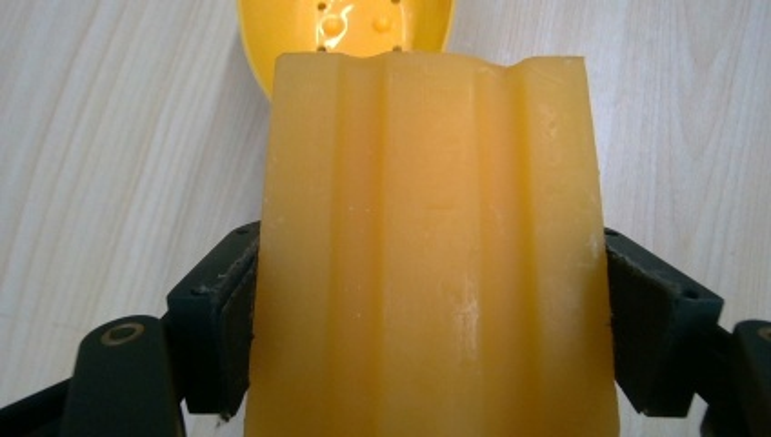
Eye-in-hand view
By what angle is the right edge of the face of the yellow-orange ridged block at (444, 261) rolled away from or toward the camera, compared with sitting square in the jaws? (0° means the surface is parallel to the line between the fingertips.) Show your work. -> Normal (right, down, forward): [-0.01, -0.17, -0.99]
Line between the fingertips: [1.00, 0.00, 0.00]
Result: 0°
